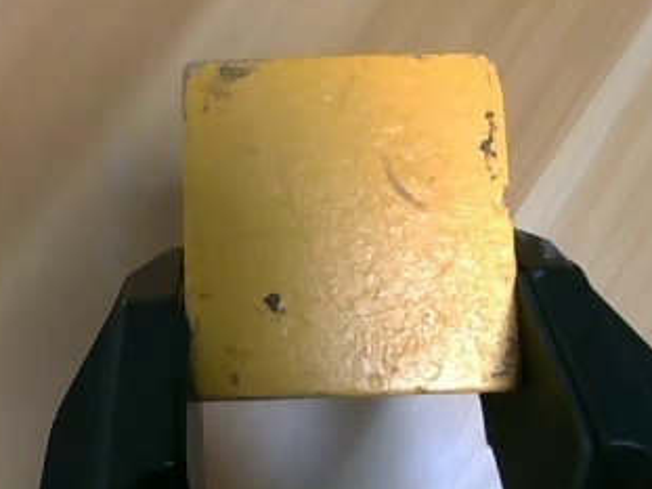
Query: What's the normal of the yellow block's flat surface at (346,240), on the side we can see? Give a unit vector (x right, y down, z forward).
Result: [0.06, -0.14, -0.99]
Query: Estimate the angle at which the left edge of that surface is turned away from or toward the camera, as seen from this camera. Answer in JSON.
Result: {"direction": "toward", "degrees": 5}
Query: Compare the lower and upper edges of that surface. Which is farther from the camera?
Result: the upper edge
